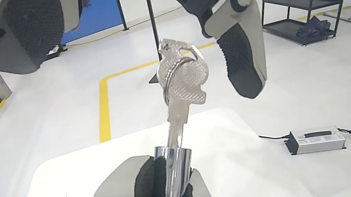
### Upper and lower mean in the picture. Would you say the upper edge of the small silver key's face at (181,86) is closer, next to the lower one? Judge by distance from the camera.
nope

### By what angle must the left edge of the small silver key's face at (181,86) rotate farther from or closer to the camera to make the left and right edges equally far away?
turn it farther from the camera by 7 degrees

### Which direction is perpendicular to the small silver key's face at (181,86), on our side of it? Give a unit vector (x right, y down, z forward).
(0.09, -0.11, -0.99)

